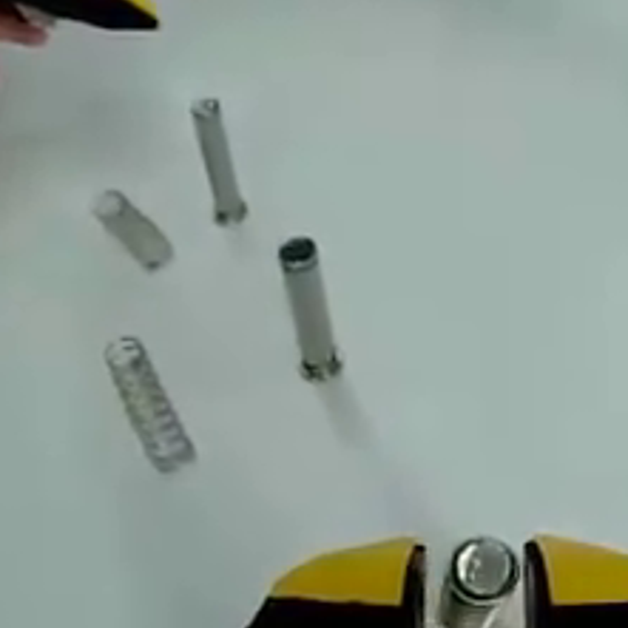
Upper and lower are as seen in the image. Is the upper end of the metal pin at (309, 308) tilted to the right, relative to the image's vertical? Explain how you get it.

Ends: upper (295, 238); lower (324, 379)
Result: no

